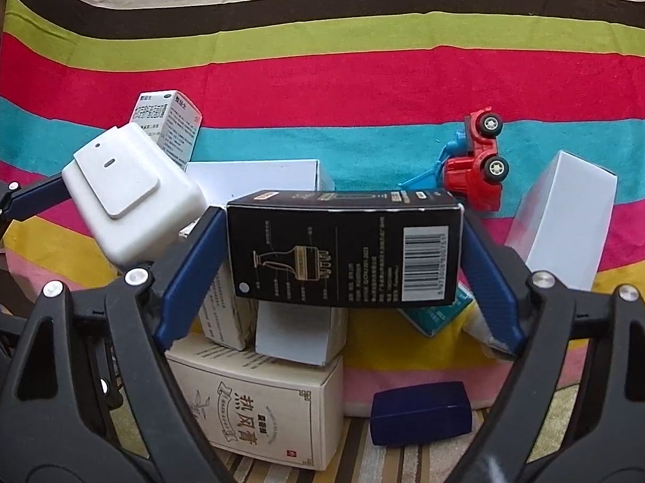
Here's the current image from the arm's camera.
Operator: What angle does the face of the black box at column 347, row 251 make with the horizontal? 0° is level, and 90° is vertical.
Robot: 24 degrees
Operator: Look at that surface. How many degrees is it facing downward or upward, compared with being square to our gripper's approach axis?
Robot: up by 21 degrees
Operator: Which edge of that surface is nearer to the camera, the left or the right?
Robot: right
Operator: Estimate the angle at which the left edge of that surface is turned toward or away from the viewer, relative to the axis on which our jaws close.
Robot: away by 9 degrees
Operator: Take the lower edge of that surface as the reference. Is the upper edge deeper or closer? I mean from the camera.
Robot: closer
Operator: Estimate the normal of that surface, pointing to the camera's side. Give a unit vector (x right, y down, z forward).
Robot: [-0.21, 0.25, -0.95]
